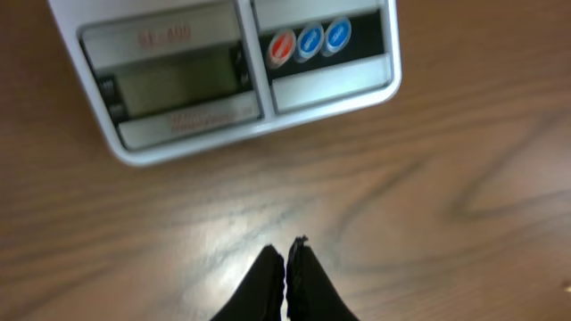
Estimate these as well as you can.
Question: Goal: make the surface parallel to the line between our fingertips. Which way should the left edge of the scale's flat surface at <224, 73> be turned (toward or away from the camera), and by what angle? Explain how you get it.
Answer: Normal (right, down, forward): x=0.24, y=0.27, z=-0.93
Line between the fingertips: x=1.00, y=0.01, z=-0.01
Result: Turn it away from the camera by 14 degrees

